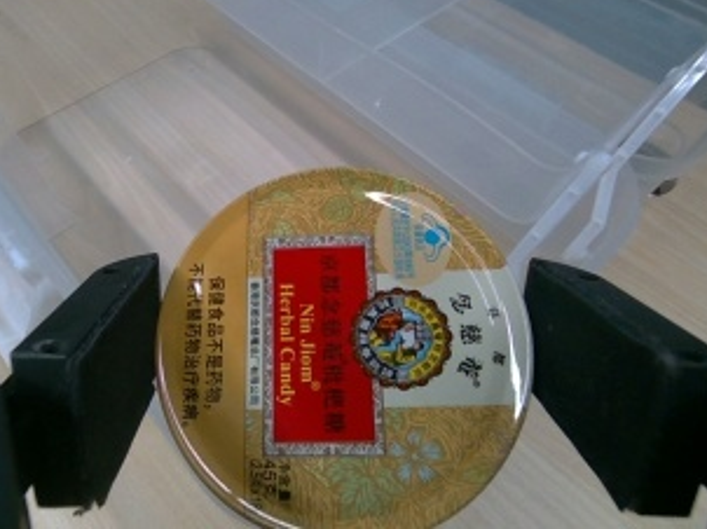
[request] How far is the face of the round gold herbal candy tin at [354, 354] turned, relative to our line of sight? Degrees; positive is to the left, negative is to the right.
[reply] -4
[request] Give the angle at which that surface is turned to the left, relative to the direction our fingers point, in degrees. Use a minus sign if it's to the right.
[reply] 4
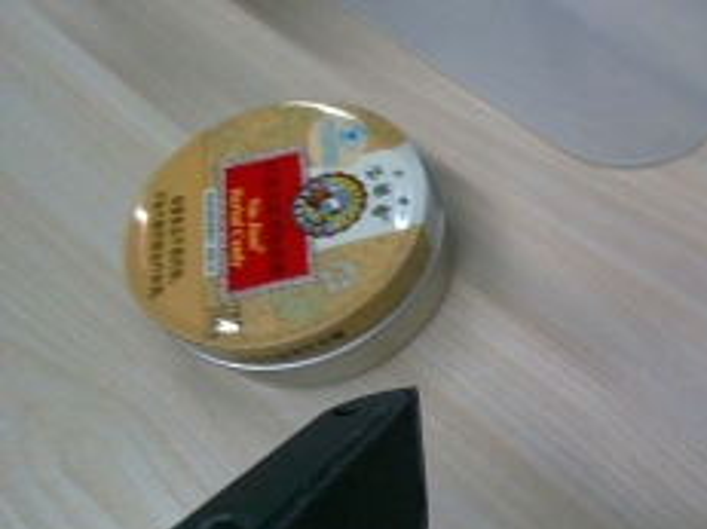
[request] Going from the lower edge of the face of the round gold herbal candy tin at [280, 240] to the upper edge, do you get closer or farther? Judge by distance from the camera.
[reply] Farther.
